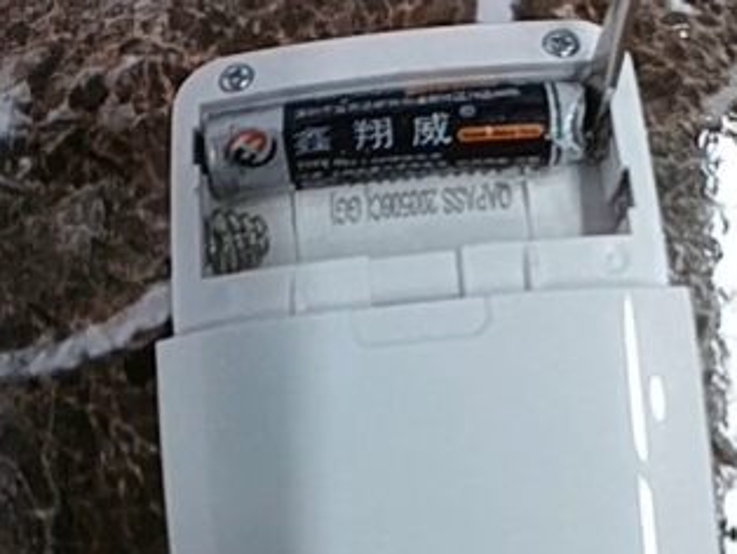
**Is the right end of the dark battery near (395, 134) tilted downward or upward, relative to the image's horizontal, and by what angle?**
4 degrees upward

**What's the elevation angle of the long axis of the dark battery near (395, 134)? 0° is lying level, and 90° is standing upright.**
0 degrees

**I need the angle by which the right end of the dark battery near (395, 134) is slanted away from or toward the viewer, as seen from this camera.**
4 degrees toward the viewer

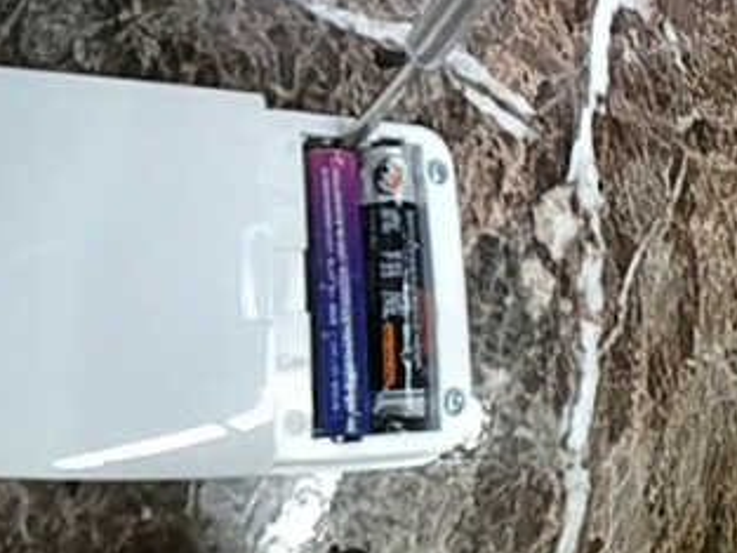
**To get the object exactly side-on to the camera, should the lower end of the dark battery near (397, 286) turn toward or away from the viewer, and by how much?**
Turn it 10 degrees away from the viewer

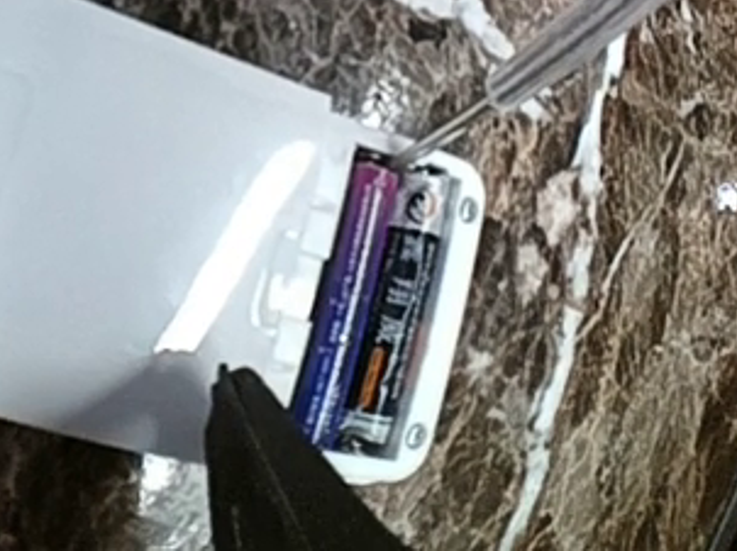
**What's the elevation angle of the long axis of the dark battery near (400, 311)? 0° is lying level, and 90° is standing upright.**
1 degree

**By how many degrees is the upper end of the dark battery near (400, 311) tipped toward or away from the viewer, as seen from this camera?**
5 degrees away from the viewer

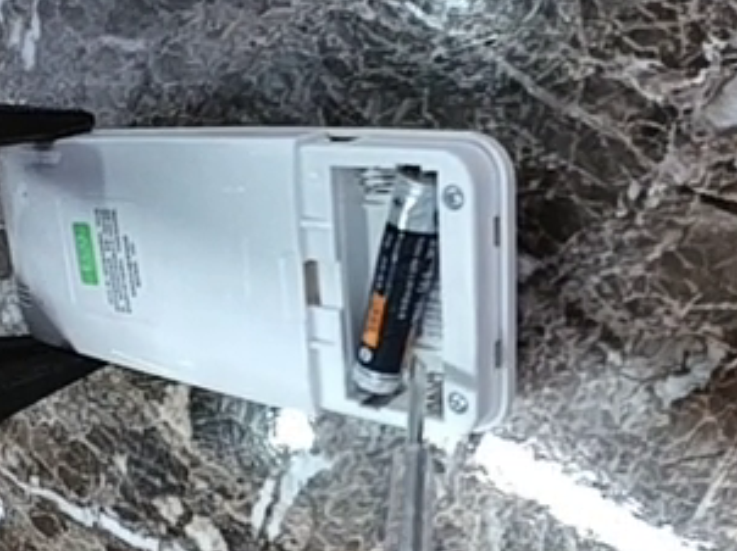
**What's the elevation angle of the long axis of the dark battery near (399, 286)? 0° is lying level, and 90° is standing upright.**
2 degrees

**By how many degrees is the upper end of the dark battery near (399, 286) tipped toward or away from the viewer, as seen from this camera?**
16 degrees toward the viewer

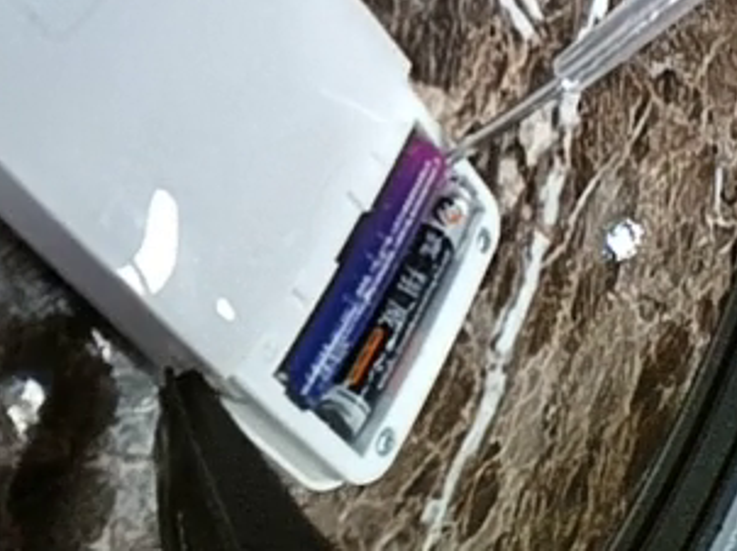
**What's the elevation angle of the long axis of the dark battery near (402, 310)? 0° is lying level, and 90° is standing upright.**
6 degrees

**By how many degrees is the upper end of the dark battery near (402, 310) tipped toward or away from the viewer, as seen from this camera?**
23 degrees away from the viewer

